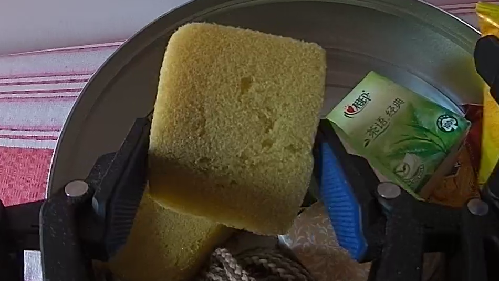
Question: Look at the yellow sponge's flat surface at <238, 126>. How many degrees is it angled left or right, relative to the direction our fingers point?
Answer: 0°.

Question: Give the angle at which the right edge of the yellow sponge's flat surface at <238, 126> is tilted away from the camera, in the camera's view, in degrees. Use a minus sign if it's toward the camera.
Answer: 3

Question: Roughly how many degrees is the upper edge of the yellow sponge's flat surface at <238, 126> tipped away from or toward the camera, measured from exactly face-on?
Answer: Toward by 4°.

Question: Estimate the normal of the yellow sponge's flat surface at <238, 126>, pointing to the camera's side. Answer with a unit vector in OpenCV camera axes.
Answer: (0.08, 0.12, -0.99)

